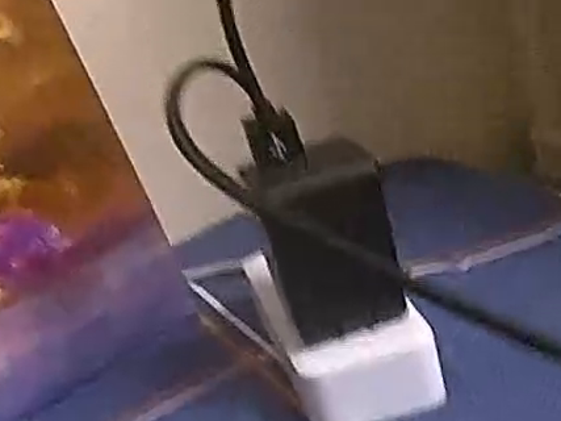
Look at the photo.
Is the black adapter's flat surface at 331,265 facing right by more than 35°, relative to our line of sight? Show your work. Normal (right, down, forward): x=0.17, y=0.36, z=-0.92
Result: no
